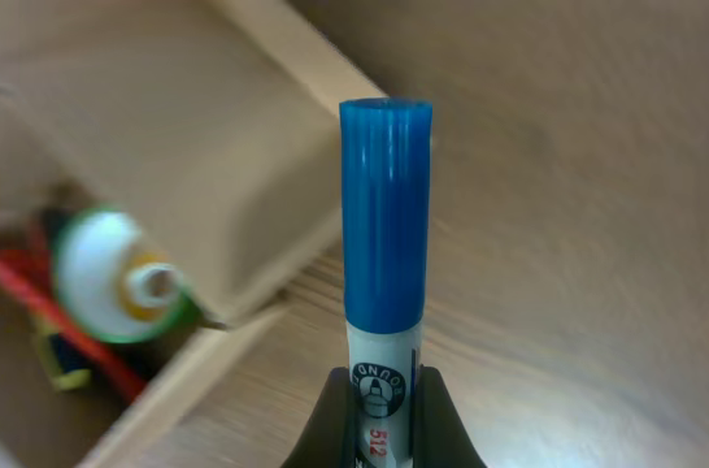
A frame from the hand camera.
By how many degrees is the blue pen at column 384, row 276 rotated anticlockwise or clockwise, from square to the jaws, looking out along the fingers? Clockwise by 1 degree
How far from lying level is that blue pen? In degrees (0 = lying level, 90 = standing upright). 17 degrees
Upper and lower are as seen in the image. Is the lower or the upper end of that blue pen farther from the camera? Lower
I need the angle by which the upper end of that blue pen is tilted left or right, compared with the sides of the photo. Right by 1 degree
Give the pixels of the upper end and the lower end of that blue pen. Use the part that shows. column 388, row 99 and column 380, row 467
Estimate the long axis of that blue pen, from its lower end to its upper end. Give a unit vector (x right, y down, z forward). (0.00, -0.96, -0.27)
